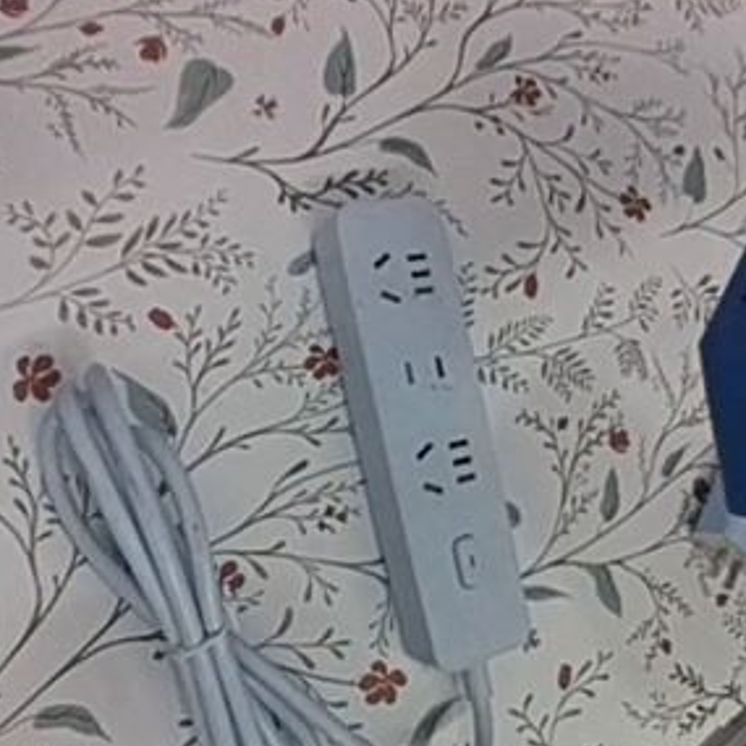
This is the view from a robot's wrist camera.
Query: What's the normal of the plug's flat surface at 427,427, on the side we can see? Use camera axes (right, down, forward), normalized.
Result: [0.42, -0.15, -0.90]
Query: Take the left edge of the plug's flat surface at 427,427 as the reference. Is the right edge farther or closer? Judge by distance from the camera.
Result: Farther.
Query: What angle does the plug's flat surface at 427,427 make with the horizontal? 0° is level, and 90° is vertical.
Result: 0 deg.
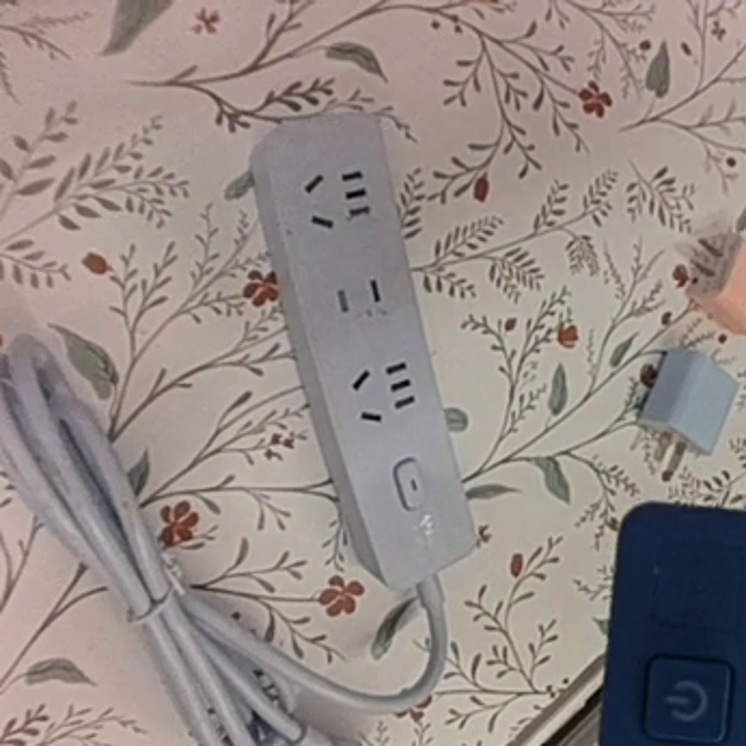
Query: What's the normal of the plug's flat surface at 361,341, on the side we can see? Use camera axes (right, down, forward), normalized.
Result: [0.37, 0.04, -0.93]
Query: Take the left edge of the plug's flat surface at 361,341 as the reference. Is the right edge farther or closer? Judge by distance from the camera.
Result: Farther.
